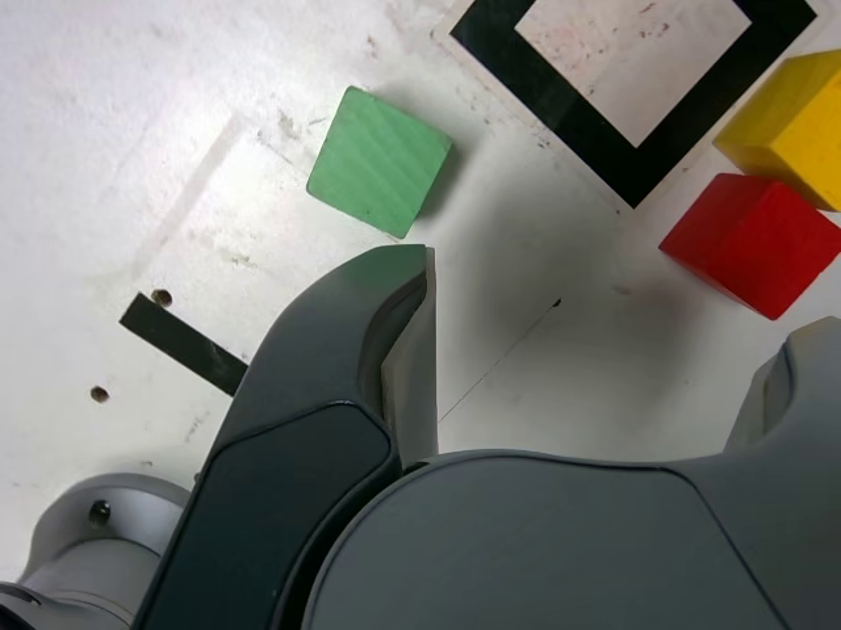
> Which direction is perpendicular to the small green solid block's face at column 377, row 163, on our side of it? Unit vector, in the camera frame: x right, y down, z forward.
(-0.02, 0.32, -0.95)
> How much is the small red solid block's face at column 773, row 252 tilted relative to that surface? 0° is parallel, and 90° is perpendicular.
1°.
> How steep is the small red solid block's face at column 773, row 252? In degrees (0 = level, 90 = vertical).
1°.
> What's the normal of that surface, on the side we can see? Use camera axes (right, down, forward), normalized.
(0.00, 0.32, -0.95)
